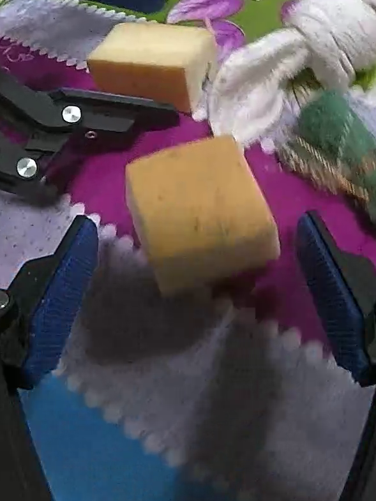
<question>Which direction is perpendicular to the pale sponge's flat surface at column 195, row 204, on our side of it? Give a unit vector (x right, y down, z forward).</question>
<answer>(-0.14, -0.32, -0.94)</answer>
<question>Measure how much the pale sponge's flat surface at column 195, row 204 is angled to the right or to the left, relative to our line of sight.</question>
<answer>left by 8°</answer>
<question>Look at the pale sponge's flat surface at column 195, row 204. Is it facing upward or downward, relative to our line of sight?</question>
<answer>up</answer>
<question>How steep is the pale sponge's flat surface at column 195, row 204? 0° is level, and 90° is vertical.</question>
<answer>2°</answer>
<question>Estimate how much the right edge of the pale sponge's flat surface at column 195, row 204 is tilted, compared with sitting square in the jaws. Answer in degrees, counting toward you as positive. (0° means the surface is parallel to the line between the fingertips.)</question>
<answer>7</answer>
